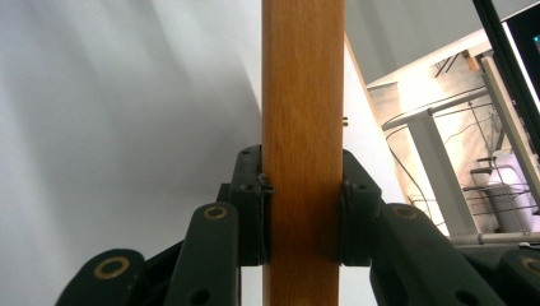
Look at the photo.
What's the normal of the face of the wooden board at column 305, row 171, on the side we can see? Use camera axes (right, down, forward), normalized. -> [0.04, 0.06, -1.00]
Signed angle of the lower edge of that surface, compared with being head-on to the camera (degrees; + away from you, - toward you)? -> 8
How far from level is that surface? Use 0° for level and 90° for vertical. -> 45°
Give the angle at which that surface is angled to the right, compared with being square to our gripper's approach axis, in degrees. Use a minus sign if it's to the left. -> 2
